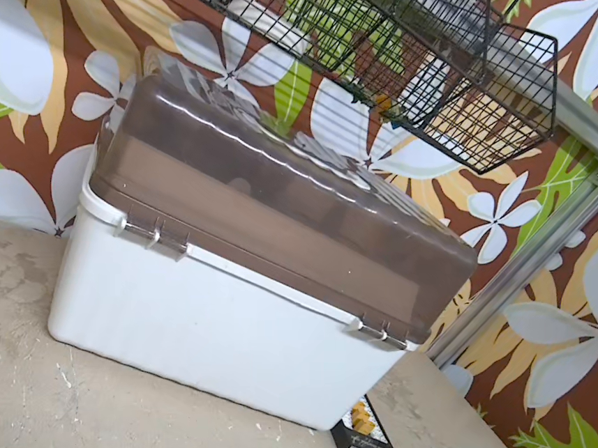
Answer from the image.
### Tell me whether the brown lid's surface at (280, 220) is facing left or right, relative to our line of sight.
Right.

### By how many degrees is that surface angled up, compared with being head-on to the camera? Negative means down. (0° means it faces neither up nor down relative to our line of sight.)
-21

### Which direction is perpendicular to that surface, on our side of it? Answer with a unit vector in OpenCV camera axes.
[0.30, 0.36, -0.88]

